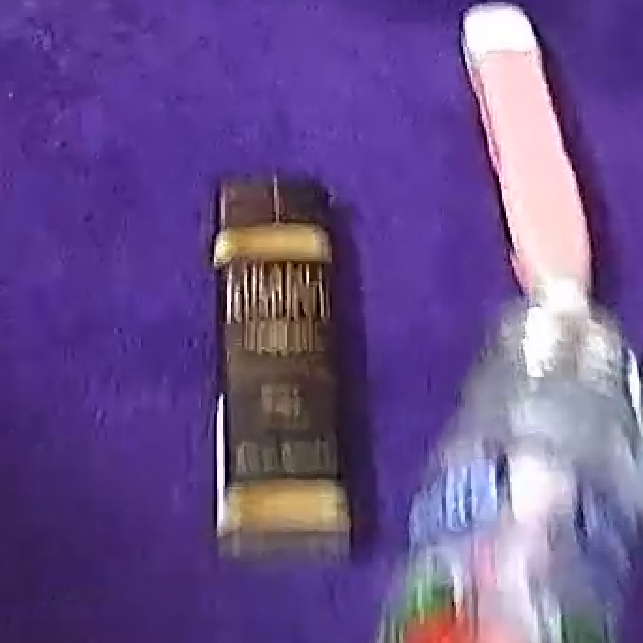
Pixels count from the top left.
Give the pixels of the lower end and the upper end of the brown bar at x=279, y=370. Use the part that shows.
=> x=294, y=562 and x=263, y=179
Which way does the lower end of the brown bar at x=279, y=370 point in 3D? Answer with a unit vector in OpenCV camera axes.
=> [0.09, 0.84, -0.53]
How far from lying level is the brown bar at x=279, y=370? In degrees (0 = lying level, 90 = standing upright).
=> 0°
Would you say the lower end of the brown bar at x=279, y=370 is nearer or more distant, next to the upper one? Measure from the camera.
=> nearer
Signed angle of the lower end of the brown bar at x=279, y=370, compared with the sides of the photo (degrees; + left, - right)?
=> -5
